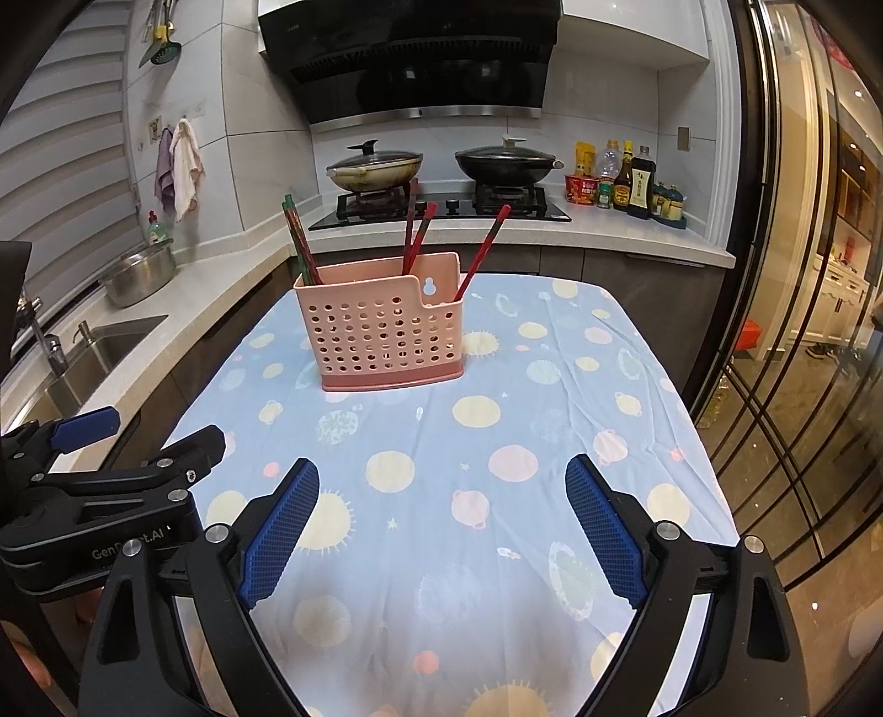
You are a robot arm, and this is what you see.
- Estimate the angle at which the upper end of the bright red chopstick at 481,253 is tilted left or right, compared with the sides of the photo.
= right by 29°
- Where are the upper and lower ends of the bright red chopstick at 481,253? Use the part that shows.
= 508,204 and 455,302
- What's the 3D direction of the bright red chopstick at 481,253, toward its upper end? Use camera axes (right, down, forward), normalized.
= (0.44, -0.80, -0.40)
